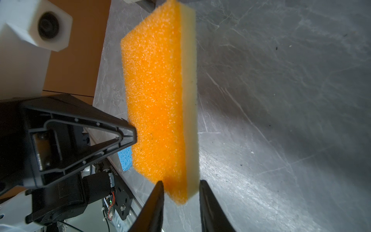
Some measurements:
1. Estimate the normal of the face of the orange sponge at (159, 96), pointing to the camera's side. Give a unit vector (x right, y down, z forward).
(-0.69, 0.14, -0.71)
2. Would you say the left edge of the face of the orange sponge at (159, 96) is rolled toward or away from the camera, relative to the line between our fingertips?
Away from the camera
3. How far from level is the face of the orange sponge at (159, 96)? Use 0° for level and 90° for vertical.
13°
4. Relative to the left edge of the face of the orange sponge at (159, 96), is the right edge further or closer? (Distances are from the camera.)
Closer
